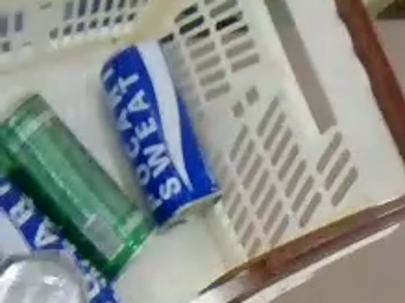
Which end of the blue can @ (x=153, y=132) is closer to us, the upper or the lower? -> lower
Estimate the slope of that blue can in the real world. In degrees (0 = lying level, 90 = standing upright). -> 1°
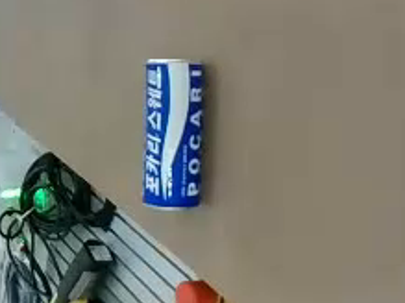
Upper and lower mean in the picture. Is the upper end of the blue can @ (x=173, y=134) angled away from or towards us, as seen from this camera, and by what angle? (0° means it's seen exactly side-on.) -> 4° towards
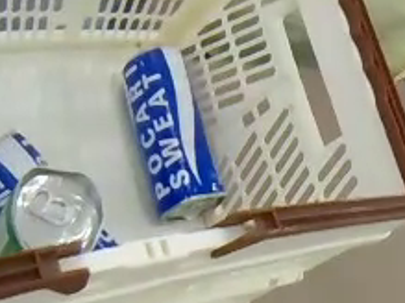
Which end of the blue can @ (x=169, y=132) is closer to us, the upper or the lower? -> lower
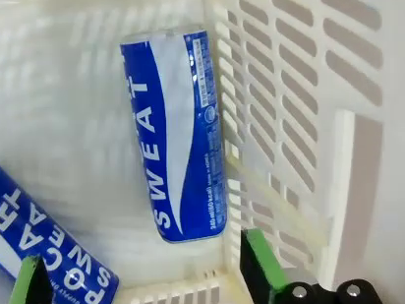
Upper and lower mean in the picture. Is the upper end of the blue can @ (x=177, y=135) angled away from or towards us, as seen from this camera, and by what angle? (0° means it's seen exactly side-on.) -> 20° towards
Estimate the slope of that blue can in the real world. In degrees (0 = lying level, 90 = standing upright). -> 0°
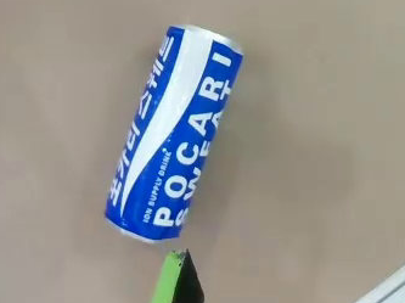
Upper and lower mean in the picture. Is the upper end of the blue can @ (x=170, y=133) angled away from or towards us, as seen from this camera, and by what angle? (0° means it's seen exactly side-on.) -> 8° towards
